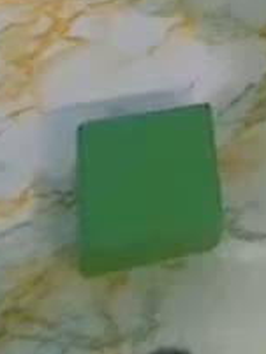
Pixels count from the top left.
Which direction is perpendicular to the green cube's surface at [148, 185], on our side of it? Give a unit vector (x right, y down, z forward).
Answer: (0.04, -0.35, -0.94)
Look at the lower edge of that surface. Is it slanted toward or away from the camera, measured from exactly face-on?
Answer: toward the camera
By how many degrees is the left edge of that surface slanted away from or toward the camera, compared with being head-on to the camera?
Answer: 3° toward the camera
